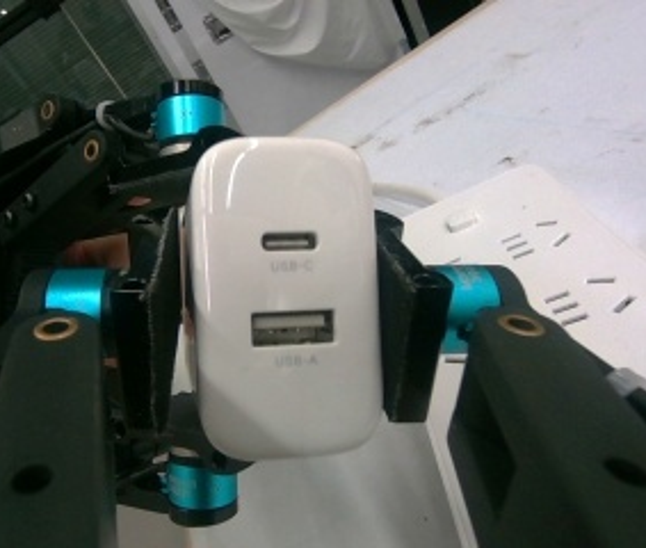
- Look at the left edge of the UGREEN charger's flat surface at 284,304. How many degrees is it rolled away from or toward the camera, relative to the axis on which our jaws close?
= 5° toward
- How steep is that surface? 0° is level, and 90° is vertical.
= 66°
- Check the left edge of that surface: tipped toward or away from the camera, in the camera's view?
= Toward
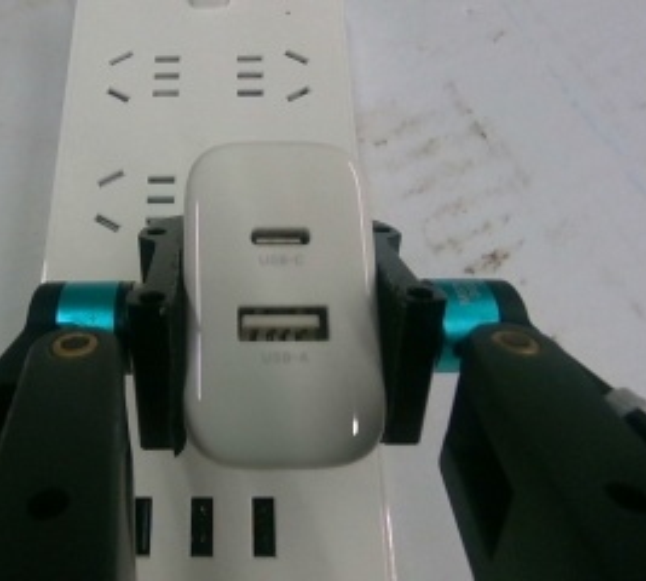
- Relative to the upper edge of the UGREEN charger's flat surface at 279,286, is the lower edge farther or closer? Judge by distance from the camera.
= Closer
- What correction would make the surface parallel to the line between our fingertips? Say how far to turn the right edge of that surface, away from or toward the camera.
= Turn it 2° away from the camera
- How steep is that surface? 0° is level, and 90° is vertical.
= 2°
